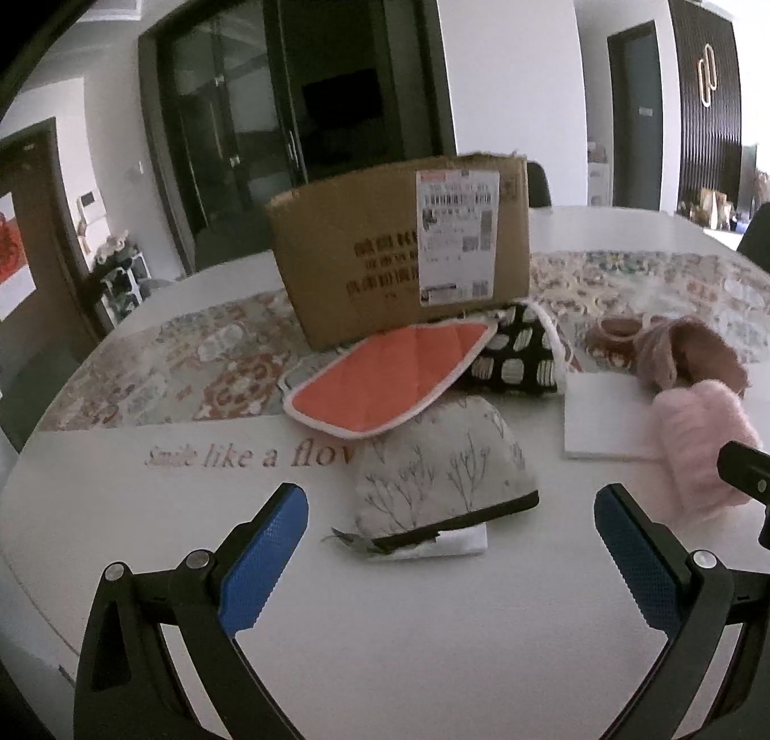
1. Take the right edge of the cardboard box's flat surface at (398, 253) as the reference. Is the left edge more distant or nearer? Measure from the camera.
Nearer
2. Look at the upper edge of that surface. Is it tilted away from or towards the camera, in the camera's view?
Towards the camera
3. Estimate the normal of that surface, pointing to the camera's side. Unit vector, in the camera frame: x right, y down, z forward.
[0.13, 0.59, -0.80]
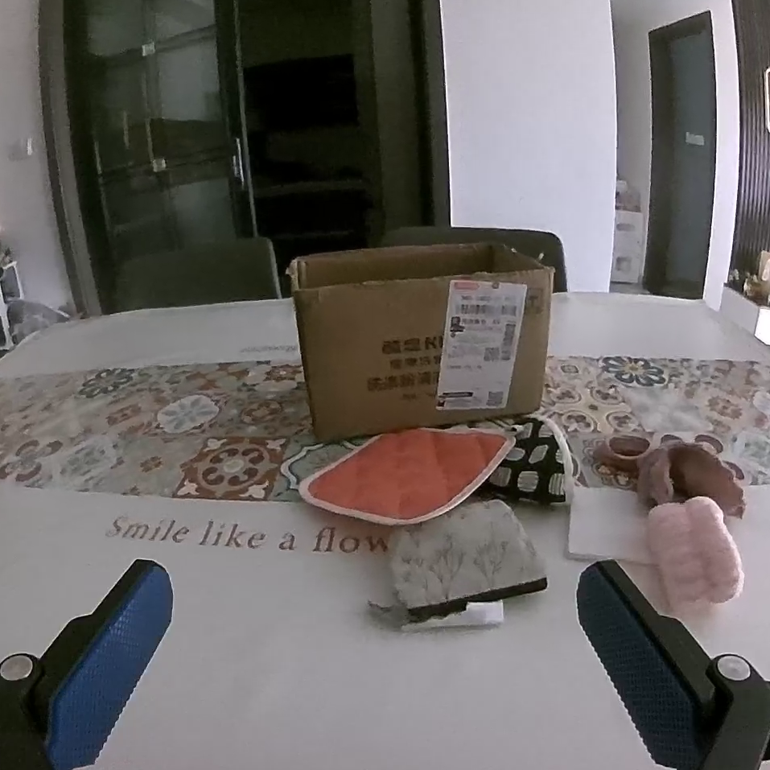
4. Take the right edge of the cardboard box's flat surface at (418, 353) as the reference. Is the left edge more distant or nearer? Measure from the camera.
Nearer
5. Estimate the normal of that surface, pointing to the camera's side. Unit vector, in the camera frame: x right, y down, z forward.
[0.18, 0.45, -0.88]
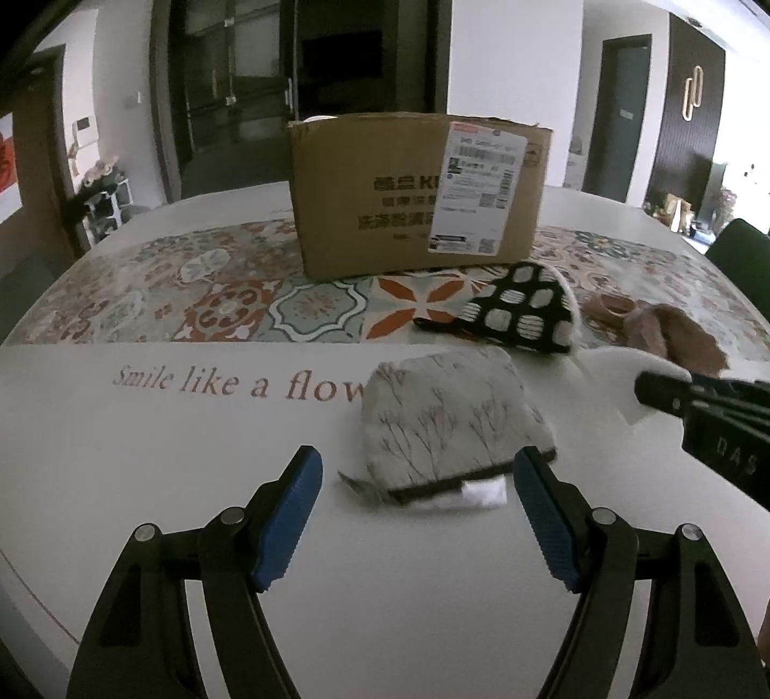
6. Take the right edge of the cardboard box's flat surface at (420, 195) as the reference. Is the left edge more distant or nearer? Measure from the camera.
Nearer
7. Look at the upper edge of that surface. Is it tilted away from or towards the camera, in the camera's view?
Towards the camera
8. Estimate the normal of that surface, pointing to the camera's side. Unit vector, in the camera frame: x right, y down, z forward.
[0.16, 0.67, -0.72]
